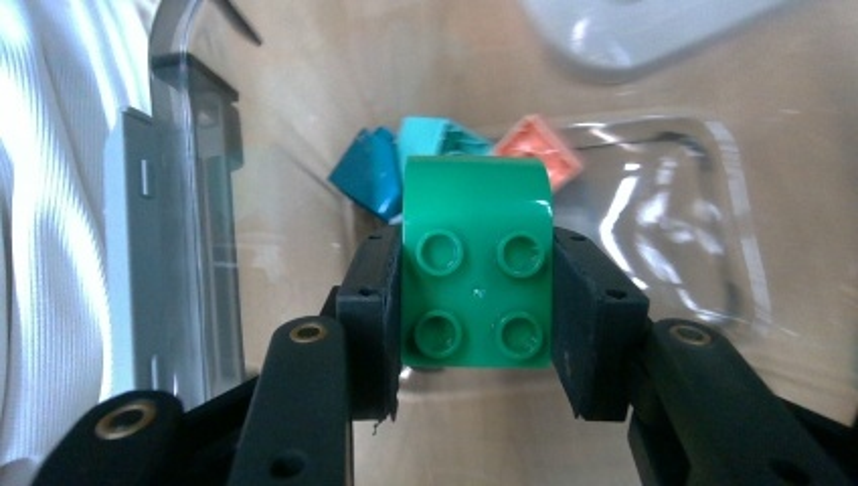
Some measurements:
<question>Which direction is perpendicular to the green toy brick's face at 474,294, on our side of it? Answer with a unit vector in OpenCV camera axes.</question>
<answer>[-0.02, 0.03, -1.00]</answer>
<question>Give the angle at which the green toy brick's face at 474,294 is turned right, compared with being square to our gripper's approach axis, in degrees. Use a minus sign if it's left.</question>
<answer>-2</answer>
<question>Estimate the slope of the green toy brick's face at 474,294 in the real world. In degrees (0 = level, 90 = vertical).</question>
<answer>8 degrees</answer>
